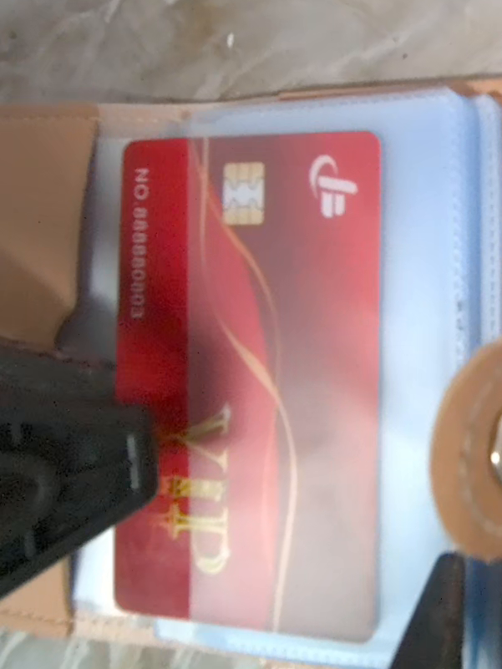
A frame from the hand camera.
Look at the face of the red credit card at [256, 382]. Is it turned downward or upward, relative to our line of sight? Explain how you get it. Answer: Normal (right, down, forward): x=-0.58, y=0.07, z=-0.81
Result: downward
